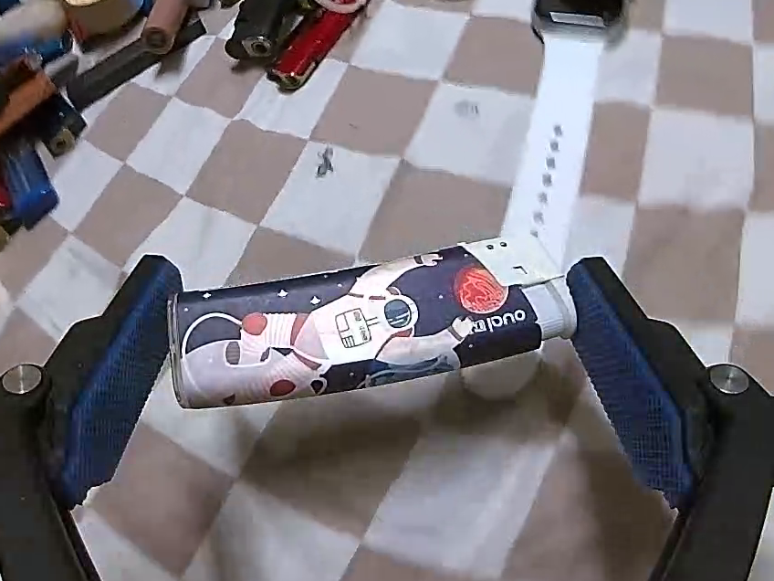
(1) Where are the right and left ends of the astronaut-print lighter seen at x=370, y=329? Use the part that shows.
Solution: x=566, y=276 and x=170, y=363
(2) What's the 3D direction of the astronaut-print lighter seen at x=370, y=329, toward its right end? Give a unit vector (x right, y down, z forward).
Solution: (0.97, -0.22, 0.13)
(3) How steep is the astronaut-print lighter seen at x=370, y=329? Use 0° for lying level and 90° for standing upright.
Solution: 15 deg
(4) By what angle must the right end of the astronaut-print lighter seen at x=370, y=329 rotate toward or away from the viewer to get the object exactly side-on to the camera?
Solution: Turn it 6 deg toward the viewer
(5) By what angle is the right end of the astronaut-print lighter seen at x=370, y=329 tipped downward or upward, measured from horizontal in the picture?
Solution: 12 deg up
